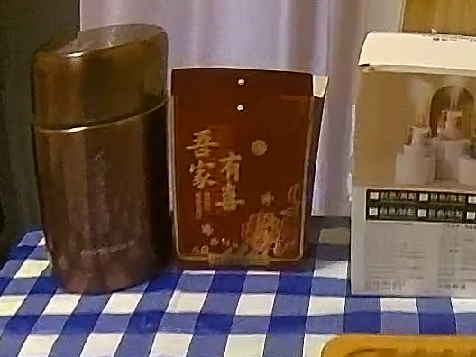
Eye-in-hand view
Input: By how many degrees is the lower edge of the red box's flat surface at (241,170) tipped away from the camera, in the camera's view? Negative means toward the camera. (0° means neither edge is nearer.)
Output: 22
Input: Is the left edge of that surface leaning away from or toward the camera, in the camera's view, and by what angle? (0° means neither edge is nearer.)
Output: Away from the camera by 10 degrees
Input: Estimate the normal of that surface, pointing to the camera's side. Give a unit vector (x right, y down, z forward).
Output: x=-0.17, y=0.38, z=-0.91
